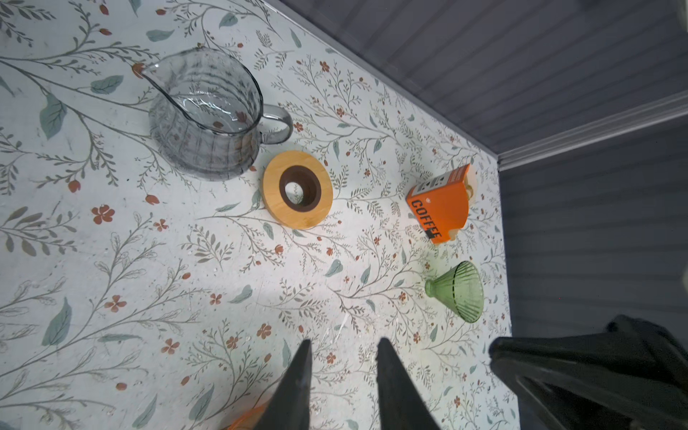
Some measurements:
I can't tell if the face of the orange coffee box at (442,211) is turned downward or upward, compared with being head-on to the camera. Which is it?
downward
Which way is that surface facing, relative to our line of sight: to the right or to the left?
to the left
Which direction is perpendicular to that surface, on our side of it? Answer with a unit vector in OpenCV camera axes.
x=-0.58, y=0.60, z=-0.56
